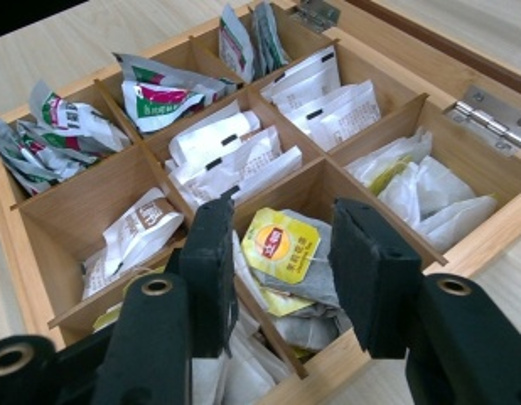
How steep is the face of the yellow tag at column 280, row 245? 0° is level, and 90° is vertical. 17°
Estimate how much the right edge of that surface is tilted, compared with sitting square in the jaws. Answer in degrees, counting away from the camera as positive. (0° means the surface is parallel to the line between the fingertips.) -4
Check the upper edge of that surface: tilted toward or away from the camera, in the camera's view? away from the camera
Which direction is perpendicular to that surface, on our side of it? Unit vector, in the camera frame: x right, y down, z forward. x=-0.04, y=-0.30, z=-0.95
